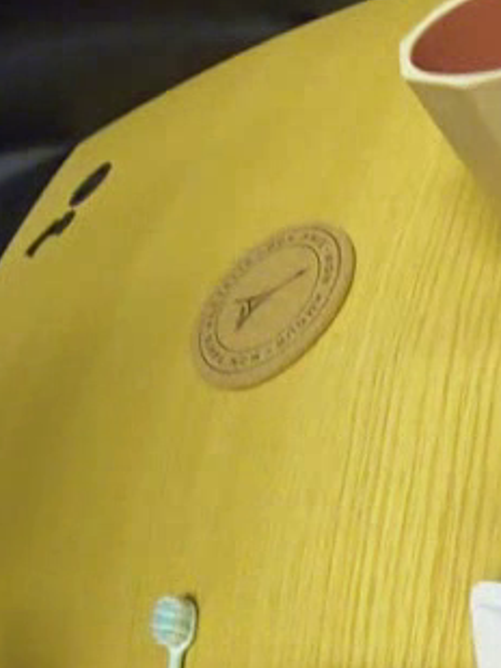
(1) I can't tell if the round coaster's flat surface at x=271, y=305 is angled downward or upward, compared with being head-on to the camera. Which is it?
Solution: upward
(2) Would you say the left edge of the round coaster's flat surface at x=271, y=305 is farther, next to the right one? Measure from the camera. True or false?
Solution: true
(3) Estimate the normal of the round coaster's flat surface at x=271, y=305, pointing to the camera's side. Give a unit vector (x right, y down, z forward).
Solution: x=-0.68, y=-0.50, z=-0.53
